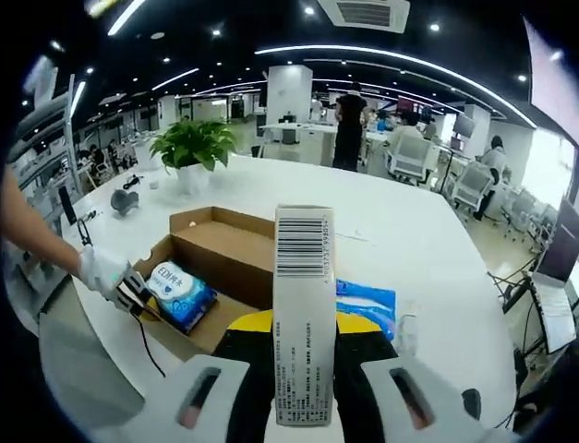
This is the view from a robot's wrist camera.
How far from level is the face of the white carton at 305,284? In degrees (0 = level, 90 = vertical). 38°.
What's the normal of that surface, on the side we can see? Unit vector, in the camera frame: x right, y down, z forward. x=0.00, y=-0.33, z=-0.95
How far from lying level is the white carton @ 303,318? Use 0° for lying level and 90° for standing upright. 36°.
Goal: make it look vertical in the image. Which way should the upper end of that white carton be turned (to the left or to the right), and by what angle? 0°.
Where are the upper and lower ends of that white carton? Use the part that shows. 302,206 and 303,426
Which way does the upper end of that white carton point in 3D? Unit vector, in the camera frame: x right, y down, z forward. x=0.01, y=-0.93, z=0.36
